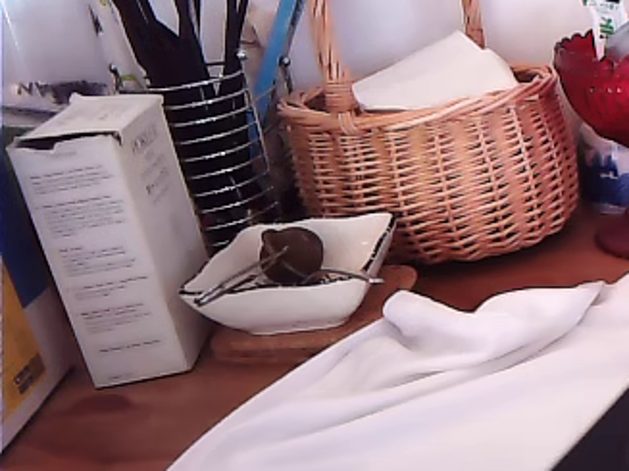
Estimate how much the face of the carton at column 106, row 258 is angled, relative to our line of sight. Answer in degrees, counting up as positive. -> -22
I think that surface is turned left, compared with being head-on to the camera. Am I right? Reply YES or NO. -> YES
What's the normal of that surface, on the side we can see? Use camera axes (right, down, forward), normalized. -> [-0.08, 0.35, -0.93]
